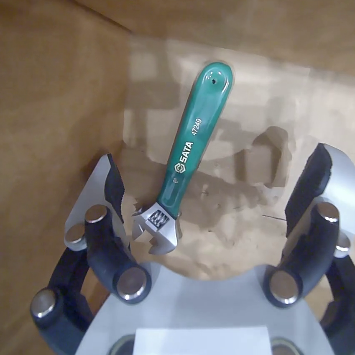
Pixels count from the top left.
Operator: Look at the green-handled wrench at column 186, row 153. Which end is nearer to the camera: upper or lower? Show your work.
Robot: Ends: upper column 222, row 62; lower column 147, row 252
Axis, lower to upper (right, down, forward): x=0.32, y=-0.82, z=-0.48
Result: upper
